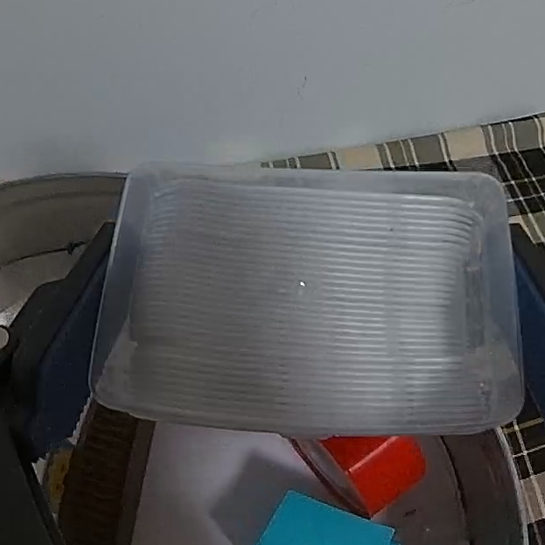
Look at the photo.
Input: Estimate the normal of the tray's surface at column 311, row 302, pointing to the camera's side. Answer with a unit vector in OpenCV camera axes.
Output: x=-0.04, y=-0.37, z=-0.93
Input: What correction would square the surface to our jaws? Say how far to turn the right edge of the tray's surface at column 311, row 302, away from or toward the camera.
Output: turn it toward the camera by 1°
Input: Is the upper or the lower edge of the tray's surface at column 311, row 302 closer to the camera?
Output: lower
